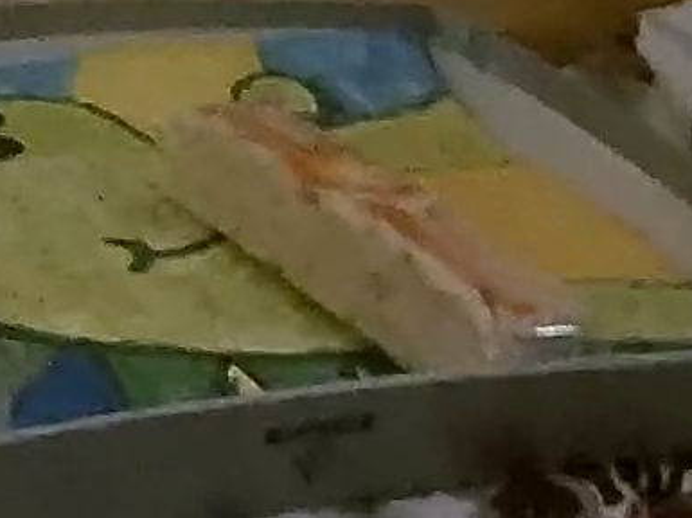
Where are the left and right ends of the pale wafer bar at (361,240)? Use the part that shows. (158,128) and (556,365)
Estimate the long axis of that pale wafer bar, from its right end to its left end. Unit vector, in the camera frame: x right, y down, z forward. x=-0.64, y=-0.41, z=0.65
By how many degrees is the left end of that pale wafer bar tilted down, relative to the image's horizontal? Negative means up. -31
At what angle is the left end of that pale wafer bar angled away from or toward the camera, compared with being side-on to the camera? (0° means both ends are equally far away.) 41° away from the camera
